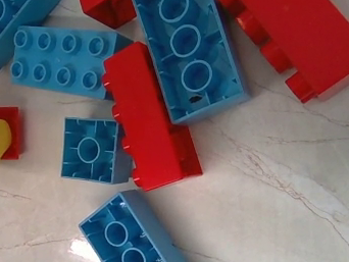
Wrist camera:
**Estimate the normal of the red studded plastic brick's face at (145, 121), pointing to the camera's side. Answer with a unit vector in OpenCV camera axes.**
(-0.34, -0.05, -0.94)

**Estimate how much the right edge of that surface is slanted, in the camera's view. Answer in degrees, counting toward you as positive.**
24

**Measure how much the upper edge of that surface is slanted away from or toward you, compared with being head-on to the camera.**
away by 4 degrees

